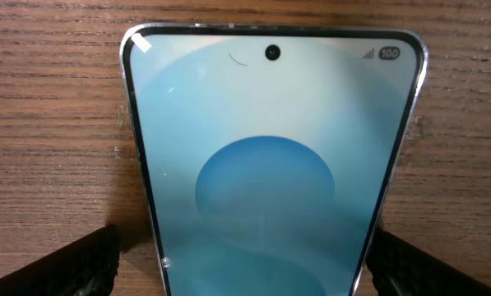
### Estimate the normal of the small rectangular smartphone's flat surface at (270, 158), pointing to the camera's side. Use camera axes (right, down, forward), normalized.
x=-0.01, y=0.43, z=-0.90

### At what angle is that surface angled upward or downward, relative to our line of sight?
28° downward

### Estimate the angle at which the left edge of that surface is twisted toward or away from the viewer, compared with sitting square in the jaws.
0°

